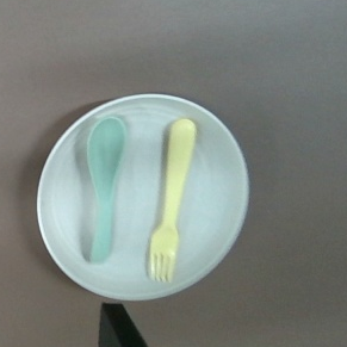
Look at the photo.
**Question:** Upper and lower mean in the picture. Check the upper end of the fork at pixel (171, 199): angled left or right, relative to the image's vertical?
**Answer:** Right.

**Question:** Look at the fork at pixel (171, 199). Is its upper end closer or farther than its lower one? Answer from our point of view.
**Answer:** Closer.

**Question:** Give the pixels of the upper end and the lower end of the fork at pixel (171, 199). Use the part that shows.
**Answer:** (184, 118) and (158, 280)

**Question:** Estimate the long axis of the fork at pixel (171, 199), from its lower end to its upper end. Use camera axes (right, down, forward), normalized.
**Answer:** x=0.15, y=-0.96, z=-0.22

